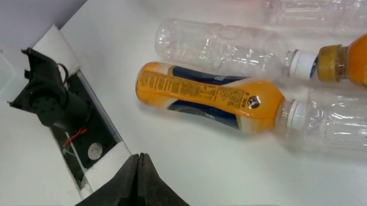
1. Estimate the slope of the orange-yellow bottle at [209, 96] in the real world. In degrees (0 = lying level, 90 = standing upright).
2°
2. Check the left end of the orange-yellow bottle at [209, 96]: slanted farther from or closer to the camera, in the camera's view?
farther
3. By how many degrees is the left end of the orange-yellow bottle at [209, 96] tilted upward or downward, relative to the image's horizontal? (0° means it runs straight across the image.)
up by 14°
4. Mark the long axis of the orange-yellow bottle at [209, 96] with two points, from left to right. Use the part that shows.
[137, 77] and [286, 116]
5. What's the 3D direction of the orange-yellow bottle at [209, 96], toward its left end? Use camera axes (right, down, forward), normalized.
[-0.85, -0.25, 0.47]
